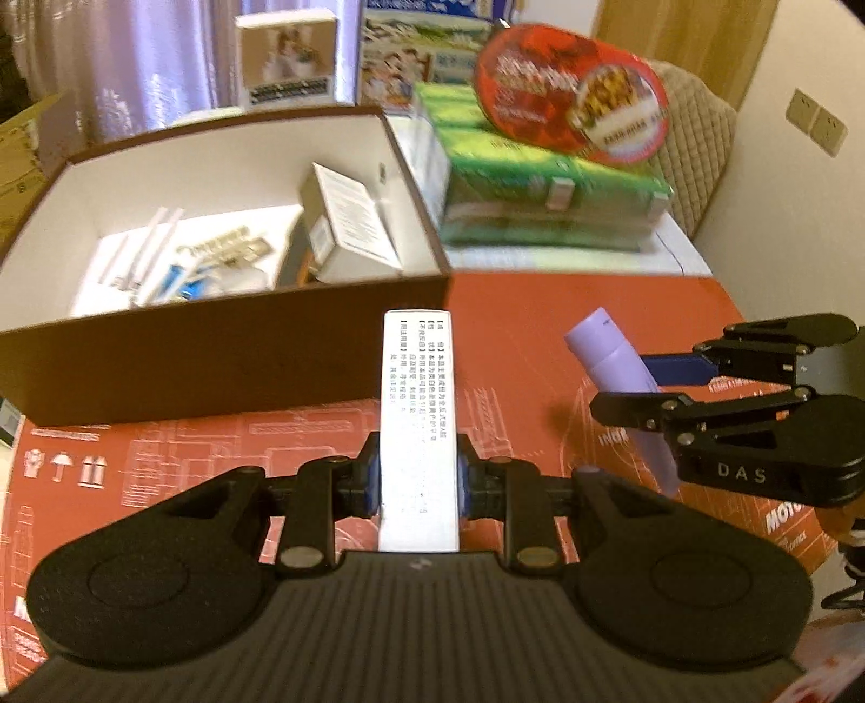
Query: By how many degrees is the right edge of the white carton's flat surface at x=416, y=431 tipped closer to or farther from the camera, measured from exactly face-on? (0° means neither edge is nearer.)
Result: 2° farther
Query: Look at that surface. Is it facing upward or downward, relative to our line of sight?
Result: Up
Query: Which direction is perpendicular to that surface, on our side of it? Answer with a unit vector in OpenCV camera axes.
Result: x=0.08, y=-0.42, z=-0.90
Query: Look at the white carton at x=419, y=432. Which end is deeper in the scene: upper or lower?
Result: Upper
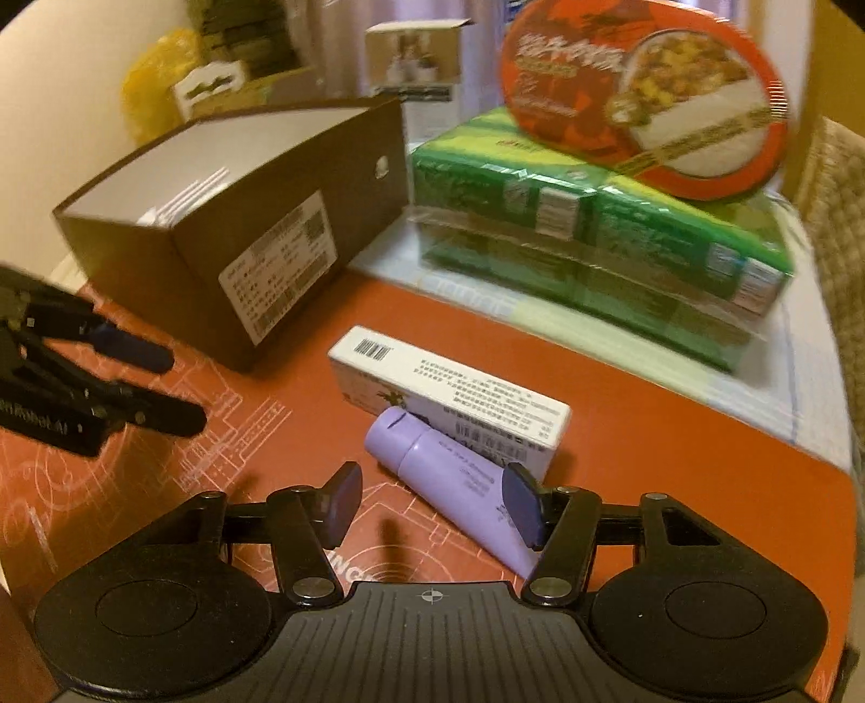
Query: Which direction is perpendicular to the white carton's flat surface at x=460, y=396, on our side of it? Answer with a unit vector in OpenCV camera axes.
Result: x=-0.08, y=-0.66, z=-0.75
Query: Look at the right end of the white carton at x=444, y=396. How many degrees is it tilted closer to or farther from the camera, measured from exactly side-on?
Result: 22° closer
